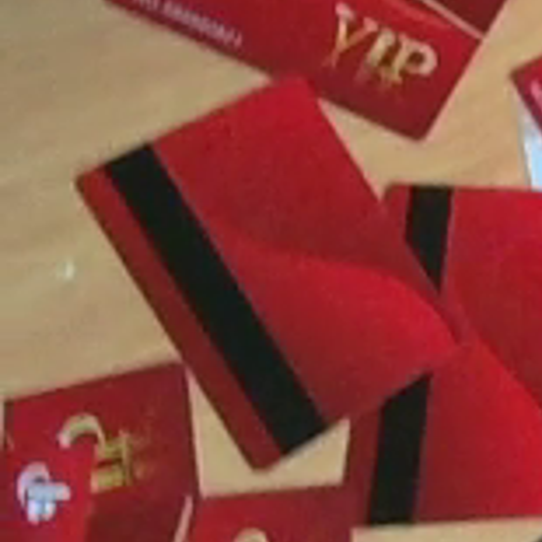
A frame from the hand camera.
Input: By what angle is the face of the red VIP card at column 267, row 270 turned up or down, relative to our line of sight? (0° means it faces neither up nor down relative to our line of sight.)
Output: 9 degrees up.
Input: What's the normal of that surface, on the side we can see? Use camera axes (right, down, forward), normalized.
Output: [0.09, -0.15, -0.98]
